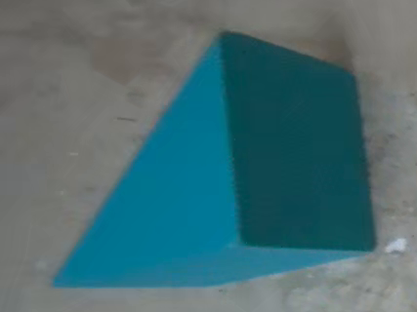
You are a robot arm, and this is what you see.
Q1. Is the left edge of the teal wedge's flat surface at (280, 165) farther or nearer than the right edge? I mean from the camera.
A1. Nearer.

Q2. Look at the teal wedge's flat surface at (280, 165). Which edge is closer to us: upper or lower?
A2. The lower edge.

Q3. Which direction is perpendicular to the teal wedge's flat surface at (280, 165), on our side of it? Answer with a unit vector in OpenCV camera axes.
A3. [0.63, -0.21, -0.74]

